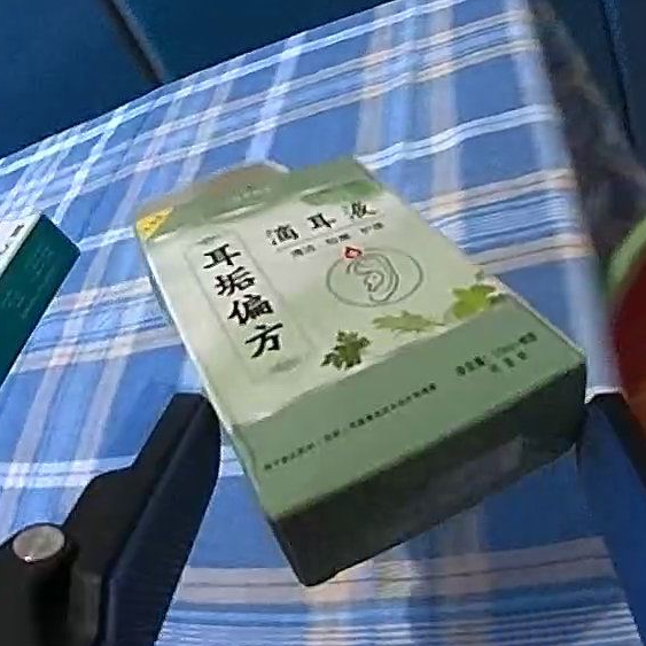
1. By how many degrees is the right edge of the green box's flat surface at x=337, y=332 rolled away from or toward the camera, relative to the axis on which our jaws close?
6 degrees toward the camera
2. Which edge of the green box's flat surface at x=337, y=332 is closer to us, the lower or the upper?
the lower edge
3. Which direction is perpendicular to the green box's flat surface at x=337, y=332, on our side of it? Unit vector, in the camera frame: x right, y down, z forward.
x=-0.17, y=-0.67, z=-0.72
